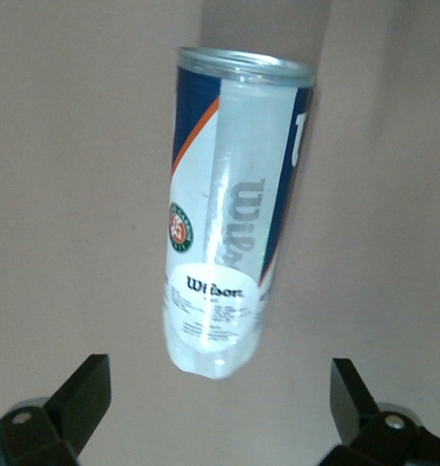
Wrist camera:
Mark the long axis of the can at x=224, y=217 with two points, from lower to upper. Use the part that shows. x=202, y=377 and x=248, y=52
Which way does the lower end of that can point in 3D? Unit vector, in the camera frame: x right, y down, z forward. x=-0.12, y=0.87, z=0.48
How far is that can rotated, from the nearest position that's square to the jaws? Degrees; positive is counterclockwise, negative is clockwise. -11
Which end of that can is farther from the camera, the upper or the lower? The lower end.
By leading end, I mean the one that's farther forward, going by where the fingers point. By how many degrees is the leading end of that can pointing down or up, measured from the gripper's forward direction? Down by 66 degrees.
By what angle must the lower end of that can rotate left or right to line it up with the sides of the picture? Turn it right by 8 degrees.
